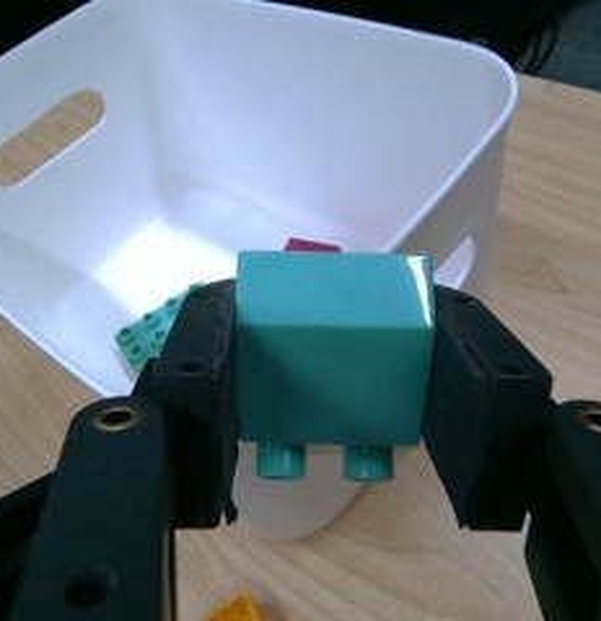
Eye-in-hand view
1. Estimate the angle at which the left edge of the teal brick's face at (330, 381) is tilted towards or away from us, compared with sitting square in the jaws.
away from us by 3°
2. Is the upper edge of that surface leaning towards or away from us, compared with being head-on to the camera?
towards us
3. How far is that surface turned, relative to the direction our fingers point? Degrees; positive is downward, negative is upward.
2
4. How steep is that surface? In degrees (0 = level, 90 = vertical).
57°
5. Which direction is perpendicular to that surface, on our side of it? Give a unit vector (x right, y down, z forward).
x=-0.02, y=0.33, z=-0.94
